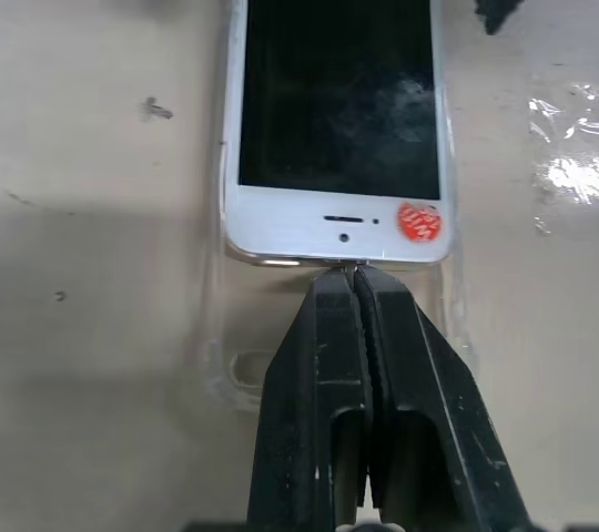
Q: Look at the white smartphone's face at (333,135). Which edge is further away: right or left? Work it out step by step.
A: Normal (right, down, forward): x=0.14, y=-0.27, z=-0.95
Result: right
